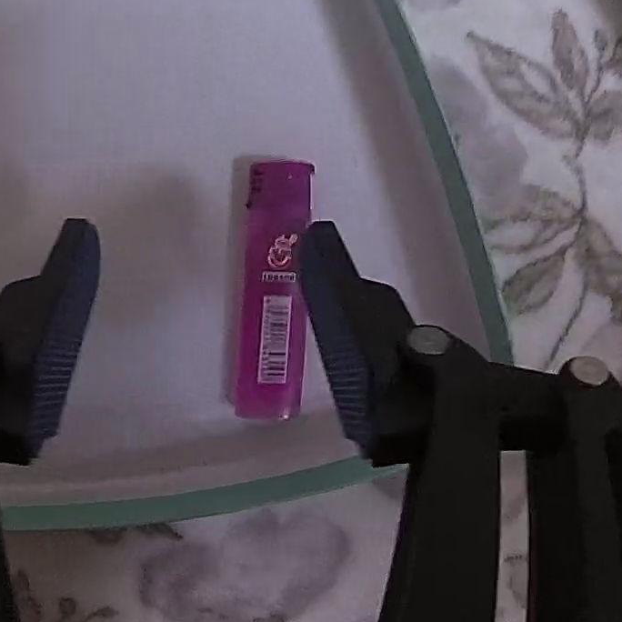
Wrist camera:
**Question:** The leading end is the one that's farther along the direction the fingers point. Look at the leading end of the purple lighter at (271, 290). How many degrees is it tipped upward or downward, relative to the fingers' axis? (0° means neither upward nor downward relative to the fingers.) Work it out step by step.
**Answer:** Ends: upper (277, 158); lower (261, 421)
Axis, lower to upper (right, down, forward): [0.04, -1.00, -0.02]
Fingers: [-0.19, -0.61, 0.77]
Result: Up by 54°.

